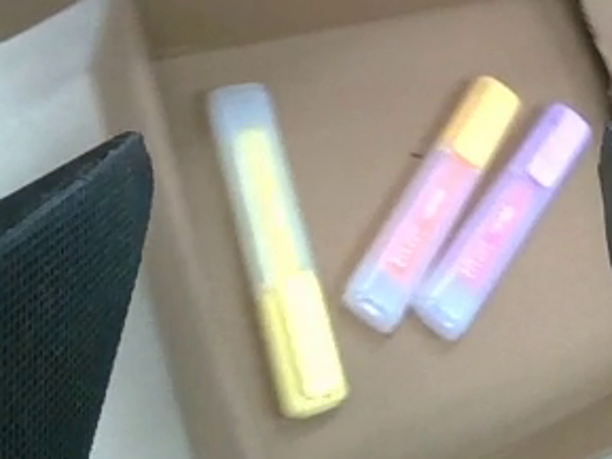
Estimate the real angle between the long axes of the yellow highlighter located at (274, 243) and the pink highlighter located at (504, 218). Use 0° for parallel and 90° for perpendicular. 54°
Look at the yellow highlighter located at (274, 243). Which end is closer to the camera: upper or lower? Lower
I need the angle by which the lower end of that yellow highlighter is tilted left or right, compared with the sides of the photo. Right by 14°
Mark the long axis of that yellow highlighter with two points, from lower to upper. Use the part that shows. (318, 414) and (234, 84)
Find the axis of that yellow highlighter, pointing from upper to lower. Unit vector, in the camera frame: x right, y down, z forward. [0.27, 0.94, -0.21]
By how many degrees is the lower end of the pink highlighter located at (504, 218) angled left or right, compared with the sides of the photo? Left by 33°
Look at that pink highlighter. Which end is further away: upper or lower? Upper
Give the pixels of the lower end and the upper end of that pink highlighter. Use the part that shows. (432, 330) and (573, 110)
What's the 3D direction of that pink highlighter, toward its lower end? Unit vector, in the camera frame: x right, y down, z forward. [-0.59, 0.71, -0.39]
